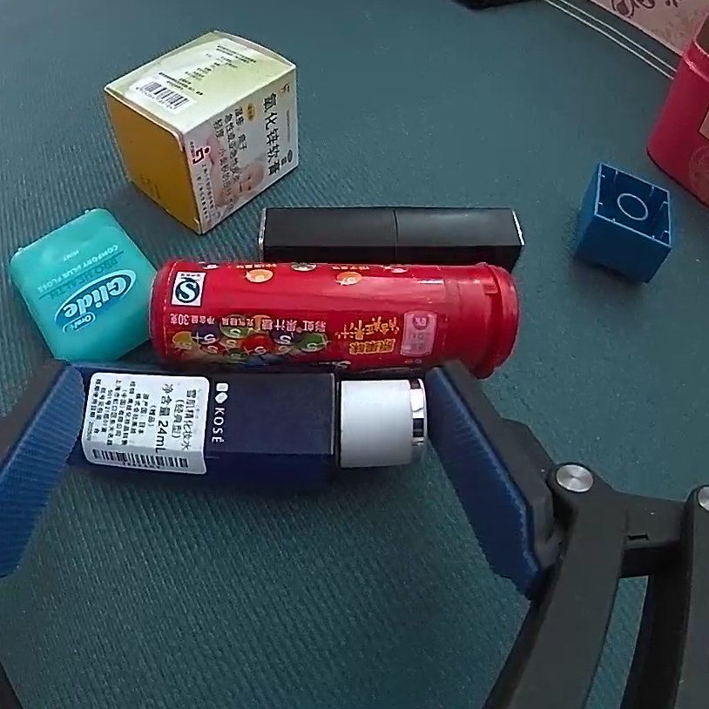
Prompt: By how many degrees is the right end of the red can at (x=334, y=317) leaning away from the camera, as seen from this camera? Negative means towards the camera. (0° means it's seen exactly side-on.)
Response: 5

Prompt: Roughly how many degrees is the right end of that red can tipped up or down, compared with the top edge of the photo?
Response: 0°

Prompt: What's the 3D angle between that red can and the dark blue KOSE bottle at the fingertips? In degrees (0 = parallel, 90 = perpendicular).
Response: 2°

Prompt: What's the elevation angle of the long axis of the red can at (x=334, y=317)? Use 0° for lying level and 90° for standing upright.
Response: 0°

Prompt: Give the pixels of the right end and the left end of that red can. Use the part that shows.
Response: (x=518, y=313) and (x=150, y=313)

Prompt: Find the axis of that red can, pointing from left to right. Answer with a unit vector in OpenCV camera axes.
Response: x=0.99, y=0.00, z=0.11

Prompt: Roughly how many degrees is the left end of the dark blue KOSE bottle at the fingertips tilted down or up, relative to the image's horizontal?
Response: up by 3°

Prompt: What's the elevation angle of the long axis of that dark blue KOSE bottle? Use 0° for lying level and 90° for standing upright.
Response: 1°

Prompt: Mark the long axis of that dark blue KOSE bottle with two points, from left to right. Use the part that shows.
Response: (x=69, y=413) and (x=426, y=430)

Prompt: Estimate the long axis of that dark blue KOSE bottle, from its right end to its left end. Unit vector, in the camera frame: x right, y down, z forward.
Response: x=-1.00, y=-0.01, z=-0.08

